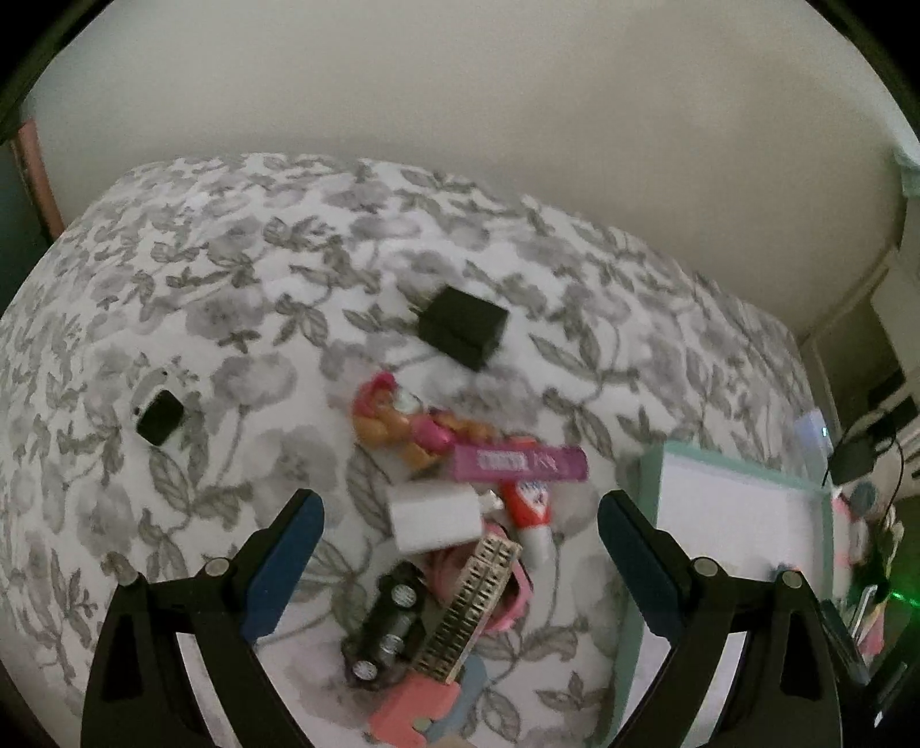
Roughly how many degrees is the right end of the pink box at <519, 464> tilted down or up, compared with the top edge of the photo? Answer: 0 degrees.
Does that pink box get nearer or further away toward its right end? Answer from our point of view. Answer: Further away.
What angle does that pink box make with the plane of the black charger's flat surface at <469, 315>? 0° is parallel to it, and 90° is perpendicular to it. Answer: 12 degrees.
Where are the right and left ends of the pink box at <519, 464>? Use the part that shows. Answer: <588, 463> and <450, 463>
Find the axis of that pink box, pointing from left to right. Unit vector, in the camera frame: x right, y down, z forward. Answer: x=0.96, y=0.09, z=0.26
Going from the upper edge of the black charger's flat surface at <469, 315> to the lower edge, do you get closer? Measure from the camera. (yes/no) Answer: Yes.
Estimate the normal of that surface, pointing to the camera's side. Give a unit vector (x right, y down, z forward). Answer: x=0.06, y=-0.54, z=-0.84
